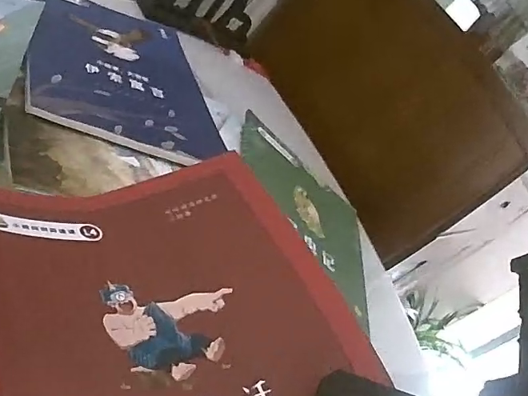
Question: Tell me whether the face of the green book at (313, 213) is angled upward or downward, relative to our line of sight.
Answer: Up.

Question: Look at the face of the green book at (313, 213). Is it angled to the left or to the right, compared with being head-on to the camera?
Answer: Right.

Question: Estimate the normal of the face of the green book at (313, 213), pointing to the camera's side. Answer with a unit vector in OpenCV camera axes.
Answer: [0.70, -0.54, -0.46]

